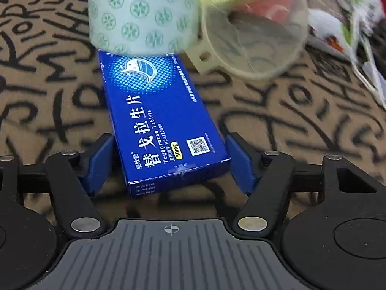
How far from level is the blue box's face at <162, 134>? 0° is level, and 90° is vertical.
6 deg
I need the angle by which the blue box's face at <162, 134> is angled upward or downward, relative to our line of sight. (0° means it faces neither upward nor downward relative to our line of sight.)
35 deg up
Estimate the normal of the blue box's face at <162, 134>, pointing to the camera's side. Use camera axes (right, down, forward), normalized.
(0.07, -0.55, -0.83)
